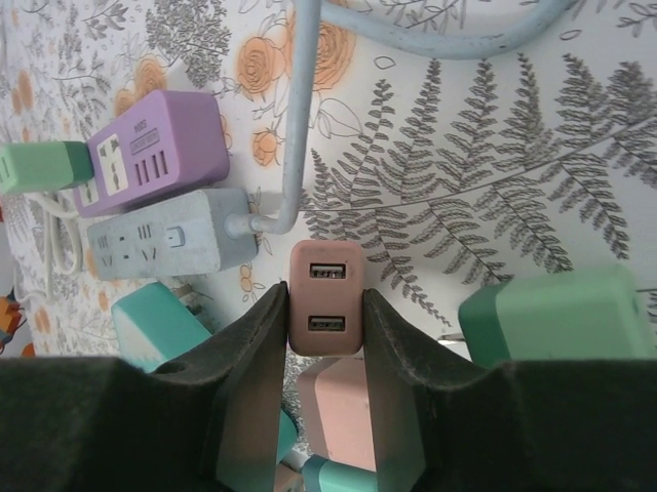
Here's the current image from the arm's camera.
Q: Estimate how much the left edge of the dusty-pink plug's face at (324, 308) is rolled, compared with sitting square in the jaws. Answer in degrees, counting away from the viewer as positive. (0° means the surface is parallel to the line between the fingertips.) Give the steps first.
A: Normal (right, down, forward): (0.07, 0.07, -0.99)
Line between the fingertips: (1.00, 0.00, -0.01)
Result: -5
